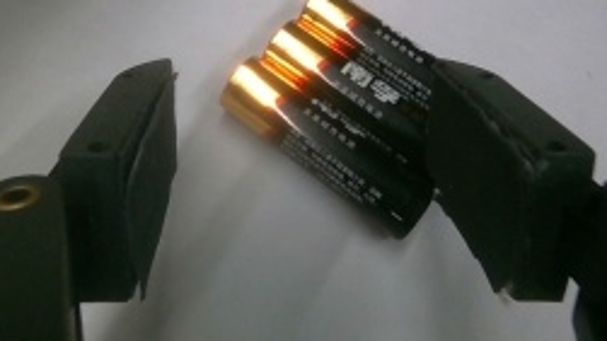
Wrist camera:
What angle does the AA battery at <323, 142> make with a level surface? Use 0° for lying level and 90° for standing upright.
0 degrees.
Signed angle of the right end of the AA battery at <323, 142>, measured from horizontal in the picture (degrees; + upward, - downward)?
-37
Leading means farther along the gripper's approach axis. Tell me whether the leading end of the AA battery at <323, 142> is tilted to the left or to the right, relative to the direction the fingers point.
Left.
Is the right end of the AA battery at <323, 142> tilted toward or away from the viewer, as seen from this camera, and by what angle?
Toward by 1 degree.
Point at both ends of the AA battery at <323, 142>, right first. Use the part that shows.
<421, 215> and <233, 74>
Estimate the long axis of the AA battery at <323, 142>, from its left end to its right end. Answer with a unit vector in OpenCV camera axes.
(0.79, 0.61, -0.02)
